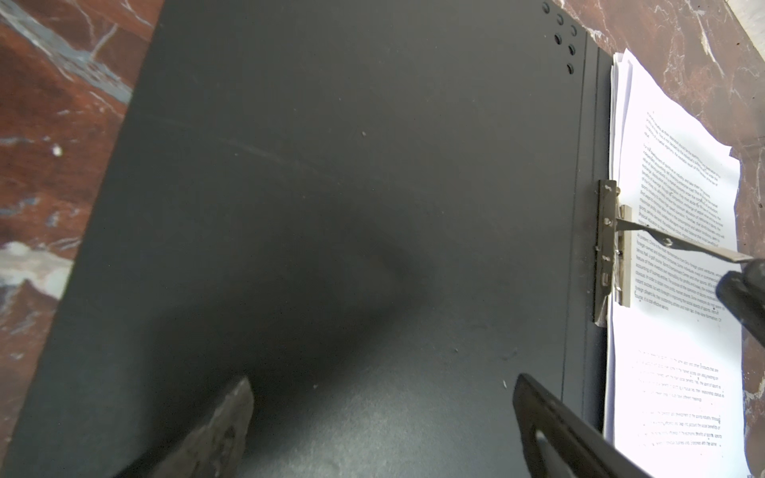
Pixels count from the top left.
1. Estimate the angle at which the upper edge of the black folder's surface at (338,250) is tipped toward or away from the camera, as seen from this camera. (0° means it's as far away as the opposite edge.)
Away from the camera by 3 degrees
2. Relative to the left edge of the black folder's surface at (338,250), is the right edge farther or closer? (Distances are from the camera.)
Farther
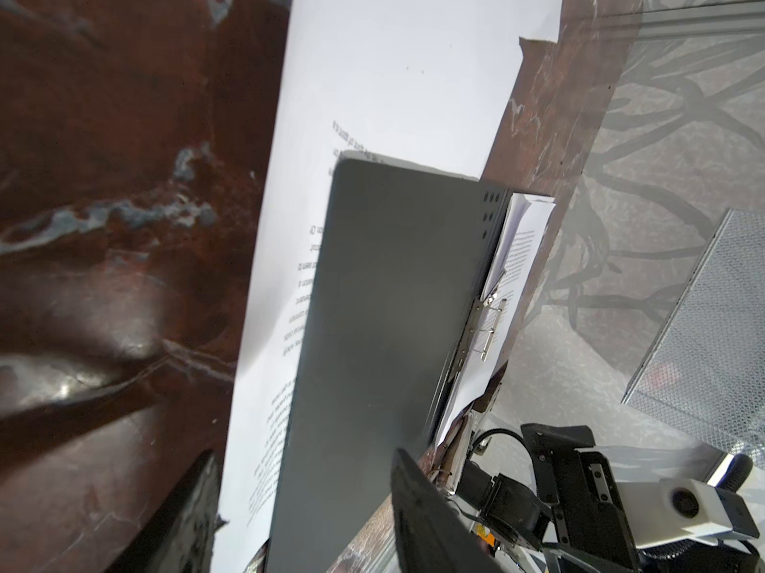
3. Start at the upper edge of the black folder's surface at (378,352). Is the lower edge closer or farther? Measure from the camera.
Farther
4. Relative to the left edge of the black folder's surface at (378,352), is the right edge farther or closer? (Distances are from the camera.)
Farther
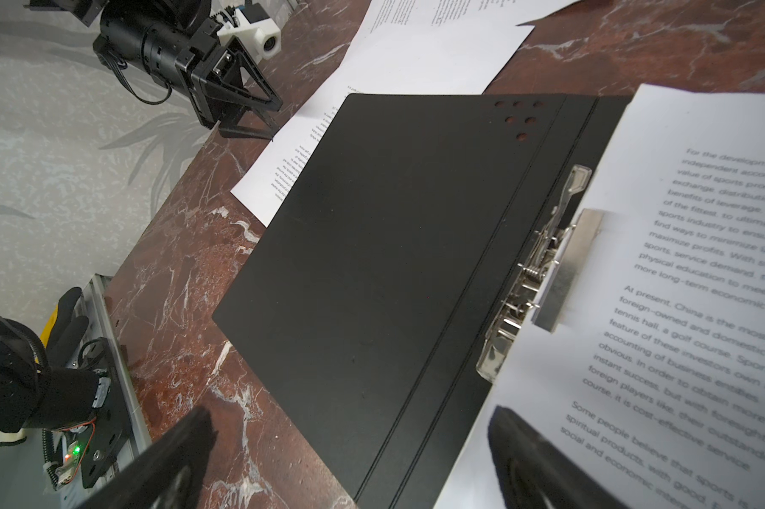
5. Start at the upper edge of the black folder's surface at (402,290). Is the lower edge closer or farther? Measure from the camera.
Closer
